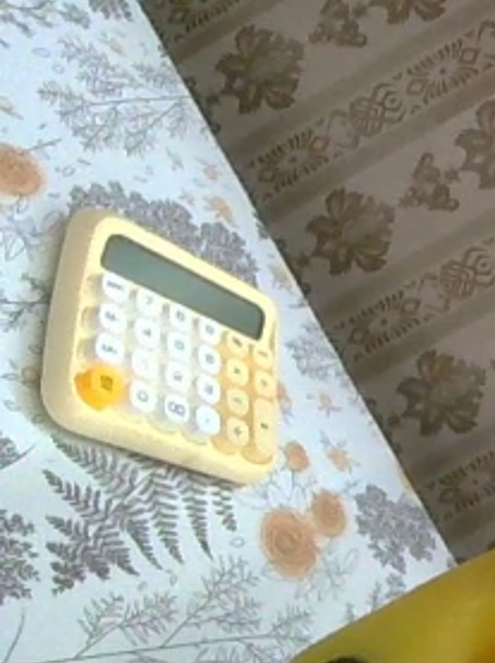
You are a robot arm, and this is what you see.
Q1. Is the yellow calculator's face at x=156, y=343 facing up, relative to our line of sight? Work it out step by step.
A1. Normal (right, down, forward): x=0.70, y=-0.45, z=-0.55
Result: Yes.

